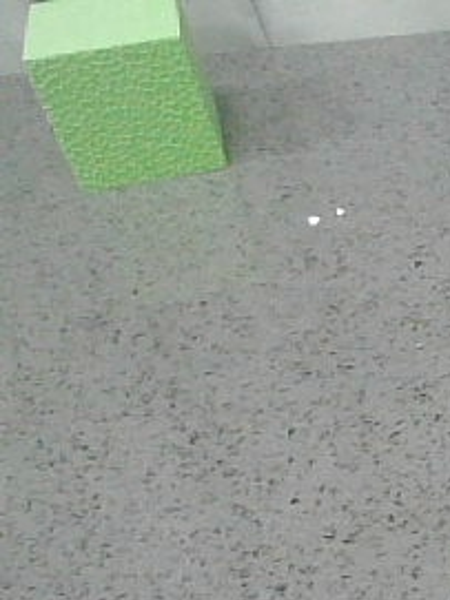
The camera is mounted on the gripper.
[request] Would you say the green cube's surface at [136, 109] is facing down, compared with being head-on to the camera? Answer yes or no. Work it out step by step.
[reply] Normal (right, down, forward): (0.06, 0.54, -0.84)
Result: Yes.
